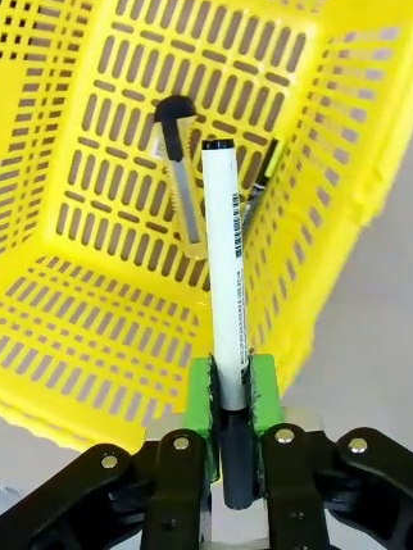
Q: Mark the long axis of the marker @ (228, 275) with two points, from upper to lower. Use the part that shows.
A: (221, 139) and (233, 411)
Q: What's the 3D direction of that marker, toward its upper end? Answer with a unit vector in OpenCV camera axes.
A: x=-0.06, y=-0.94, z=-0.33
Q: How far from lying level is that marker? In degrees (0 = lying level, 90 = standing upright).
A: 5°
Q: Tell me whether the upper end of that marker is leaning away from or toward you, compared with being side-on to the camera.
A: toward
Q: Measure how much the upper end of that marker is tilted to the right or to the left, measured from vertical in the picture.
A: left by 3°
